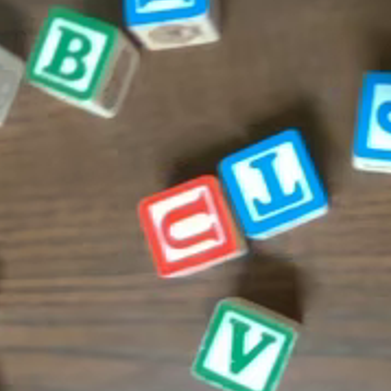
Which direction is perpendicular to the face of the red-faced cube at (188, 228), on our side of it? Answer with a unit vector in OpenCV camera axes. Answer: x=-0.22, y=-0.08, z=-0.97
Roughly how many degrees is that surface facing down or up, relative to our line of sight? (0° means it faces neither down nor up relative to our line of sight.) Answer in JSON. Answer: {"direction": "up", "degrees": 2}
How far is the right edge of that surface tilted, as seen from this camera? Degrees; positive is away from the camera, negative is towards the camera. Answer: -13
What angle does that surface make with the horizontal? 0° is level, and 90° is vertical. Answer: 1°.
